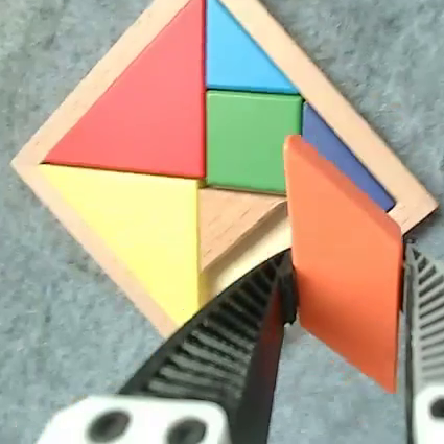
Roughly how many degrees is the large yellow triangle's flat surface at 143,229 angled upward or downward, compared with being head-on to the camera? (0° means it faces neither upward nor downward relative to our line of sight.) Down by 17 deg
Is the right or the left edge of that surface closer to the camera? Right
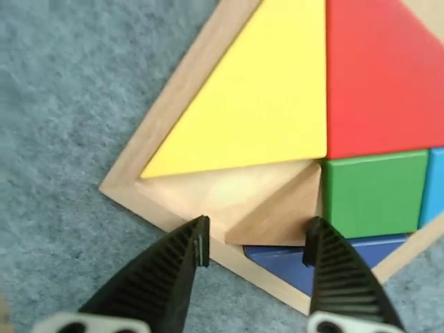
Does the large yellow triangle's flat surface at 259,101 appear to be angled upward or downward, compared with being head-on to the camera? Down
